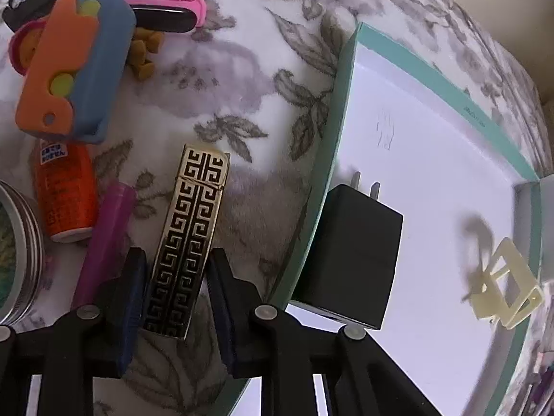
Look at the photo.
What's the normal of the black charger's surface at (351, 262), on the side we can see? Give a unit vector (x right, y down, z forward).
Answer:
[0.32, -0.26, -0.91]
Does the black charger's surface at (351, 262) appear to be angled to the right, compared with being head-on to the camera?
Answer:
yes
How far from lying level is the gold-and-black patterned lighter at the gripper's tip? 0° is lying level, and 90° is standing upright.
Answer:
1 degree
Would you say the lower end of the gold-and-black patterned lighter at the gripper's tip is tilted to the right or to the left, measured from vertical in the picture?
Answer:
left
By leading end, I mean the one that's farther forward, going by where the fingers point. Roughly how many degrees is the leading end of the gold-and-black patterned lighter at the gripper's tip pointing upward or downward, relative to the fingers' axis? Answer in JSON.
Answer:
{"direction": "up", "degrees": 61}
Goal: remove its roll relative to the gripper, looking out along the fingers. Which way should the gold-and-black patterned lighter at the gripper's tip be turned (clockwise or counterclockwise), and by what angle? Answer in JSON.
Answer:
{"turn": "CCW", "degrees": 16}
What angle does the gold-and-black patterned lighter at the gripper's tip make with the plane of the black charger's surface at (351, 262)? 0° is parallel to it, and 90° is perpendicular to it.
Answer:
6 degrees
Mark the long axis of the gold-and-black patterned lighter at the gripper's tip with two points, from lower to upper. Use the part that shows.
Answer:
(162, 335) and (208, 145)
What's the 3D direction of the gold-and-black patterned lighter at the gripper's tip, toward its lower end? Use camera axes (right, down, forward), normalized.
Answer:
[-0.16, 0.96, -0.21]
